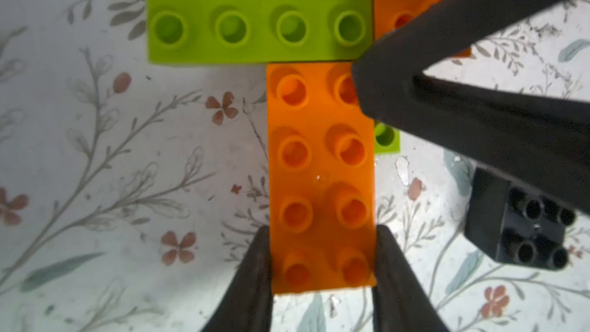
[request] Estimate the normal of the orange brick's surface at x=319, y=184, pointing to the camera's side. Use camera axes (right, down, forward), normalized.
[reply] x=0.01, y=0.26, z=-0.97
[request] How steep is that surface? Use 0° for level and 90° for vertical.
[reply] 1°
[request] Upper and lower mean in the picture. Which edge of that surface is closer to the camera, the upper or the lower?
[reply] the upper edge
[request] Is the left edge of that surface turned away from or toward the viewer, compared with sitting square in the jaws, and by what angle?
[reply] toward the viewer by 7°
